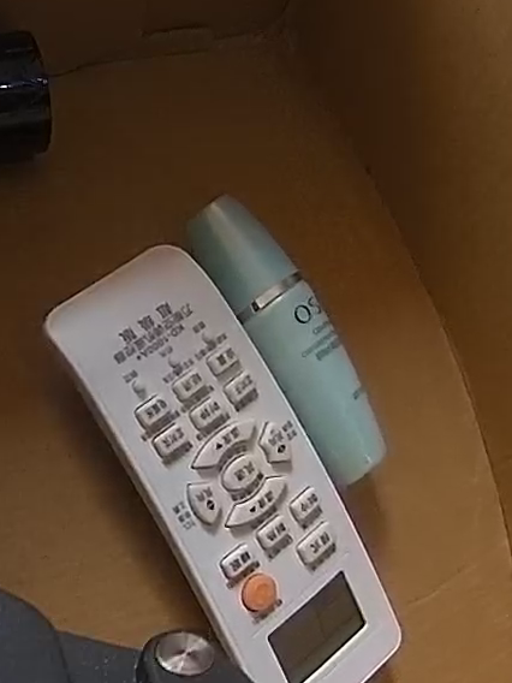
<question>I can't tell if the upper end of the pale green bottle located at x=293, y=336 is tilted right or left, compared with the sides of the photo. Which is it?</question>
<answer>left</answer>
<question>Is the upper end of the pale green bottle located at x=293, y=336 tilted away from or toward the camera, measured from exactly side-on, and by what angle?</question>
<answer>away from the camera by 1 deg</answer>
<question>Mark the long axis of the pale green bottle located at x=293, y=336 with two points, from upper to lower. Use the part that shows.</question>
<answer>x=207, y=205 and x=368, y=473</answer>
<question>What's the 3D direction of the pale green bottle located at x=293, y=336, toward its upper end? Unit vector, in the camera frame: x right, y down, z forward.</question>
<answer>x=-0.55, y=-0.83, z=0.05</answer>
